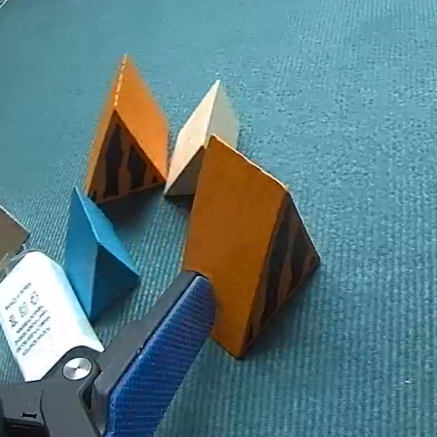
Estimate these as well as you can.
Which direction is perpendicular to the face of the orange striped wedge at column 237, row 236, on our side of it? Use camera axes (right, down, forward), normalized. x=-0.68, y=0.19, z=-0.71
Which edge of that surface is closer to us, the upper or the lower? the upper edge
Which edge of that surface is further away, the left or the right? the left edge
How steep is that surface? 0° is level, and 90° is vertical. 43 degrees
